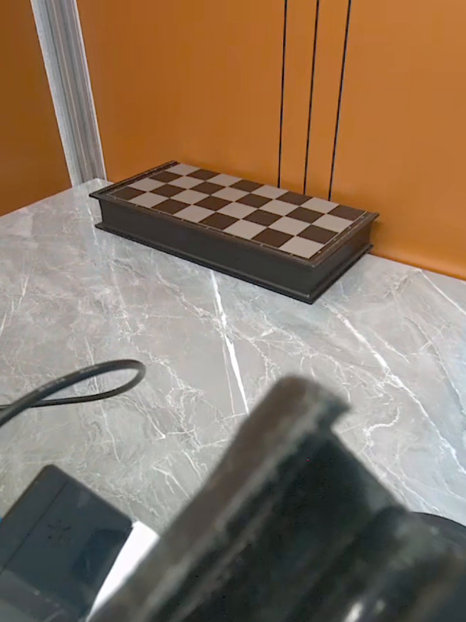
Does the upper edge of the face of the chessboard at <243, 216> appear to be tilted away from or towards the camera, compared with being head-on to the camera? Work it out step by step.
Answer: Normal (right, down, forward): (-0.02, -0.85, -0.52)
Result: Away.
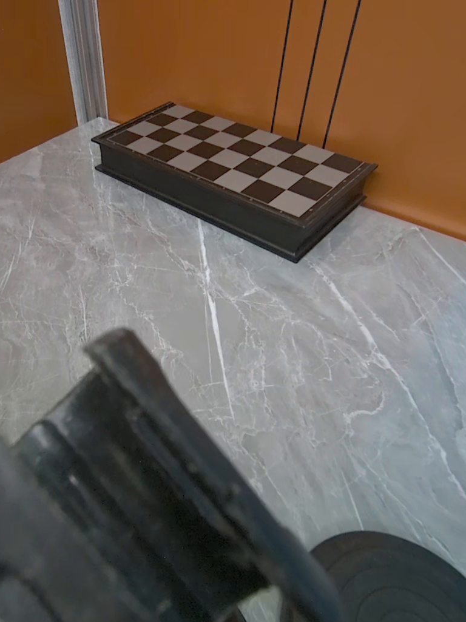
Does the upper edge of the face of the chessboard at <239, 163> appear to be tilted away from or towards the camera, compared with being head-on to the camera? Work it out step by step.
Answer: Normal (right, down, forward): (0.09, -0.73, -0.68)
Result: Away.
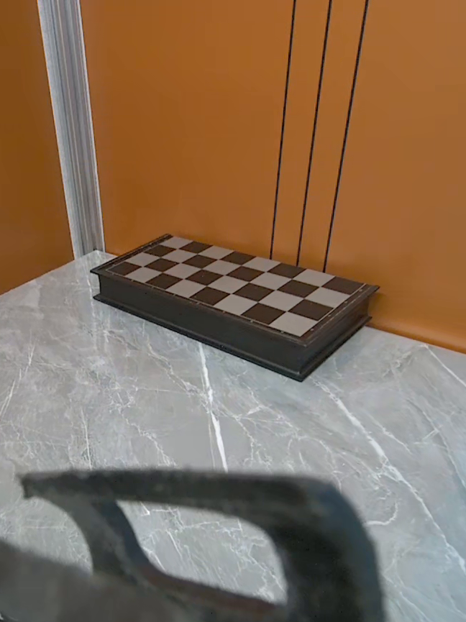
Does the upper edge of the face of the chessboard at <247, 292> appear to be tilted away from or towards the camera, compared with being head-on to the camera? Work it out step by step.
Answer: Normal (right, down, forward): (0.02, -0.89, -0.45)
Result: Away.
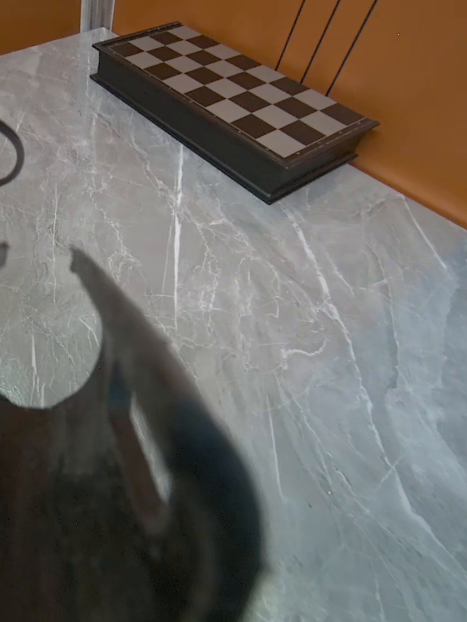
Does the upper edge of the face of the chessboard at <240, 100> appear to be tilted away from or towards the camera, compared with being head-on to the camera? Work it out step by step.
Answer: Normal (right, down, forward): (0.34, -0.61, -0.71)
Result: Away.
